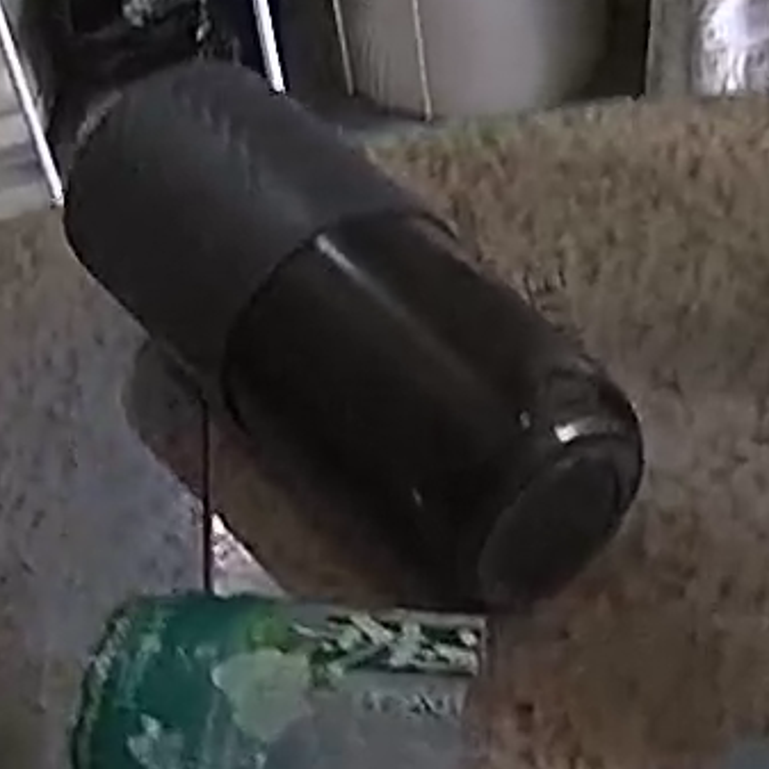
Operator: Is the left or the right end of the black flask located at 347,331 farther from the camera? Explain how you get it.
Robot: Ends: left 102,109; right 588,561
Axis, right to left (right, down, forward): (-0.62, -0.60, 0.51)
Result: left
